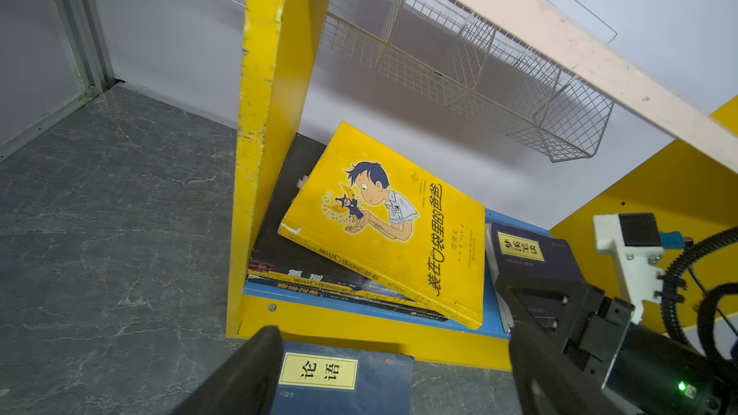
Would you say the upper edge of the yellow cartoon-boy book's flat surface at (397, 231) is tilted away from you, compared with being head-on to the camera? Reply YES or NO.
YES
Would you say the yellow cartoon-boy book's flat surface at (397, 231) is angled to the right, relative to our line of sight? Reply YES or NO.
YES
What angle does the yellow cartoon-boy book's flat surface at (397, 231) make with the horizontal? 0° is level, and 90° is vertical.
7°.
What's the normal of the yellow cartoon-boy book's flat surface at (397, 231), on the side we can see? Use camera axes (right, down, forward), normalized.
(0.40, -0.48, -0.78)
